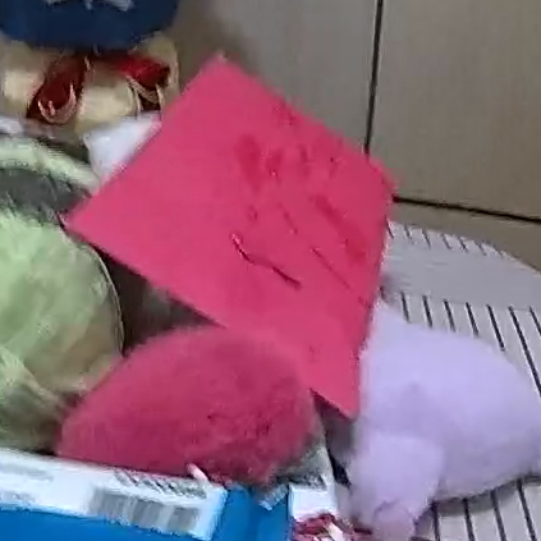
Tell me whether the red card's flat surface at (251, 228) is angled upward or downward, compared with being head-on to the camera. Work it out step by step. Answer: Normal (right, down, forward): x=0.53, y=-0.71, z=-0.46
Result: up
